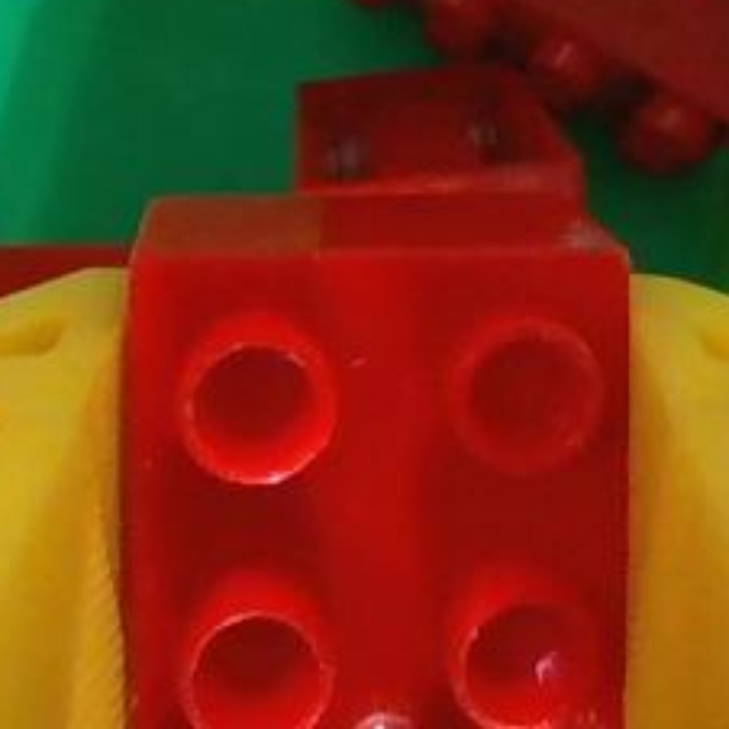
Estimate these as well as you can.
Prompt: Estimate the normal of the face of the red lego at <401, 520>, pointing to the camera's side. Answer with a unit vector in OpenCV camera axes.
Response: [0.01, 0.28, -0.96]

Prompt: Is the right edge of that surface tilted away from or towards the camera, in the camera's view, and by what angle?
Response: 2° away

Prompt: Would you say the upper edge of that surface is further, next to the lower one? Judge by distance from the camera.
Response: No

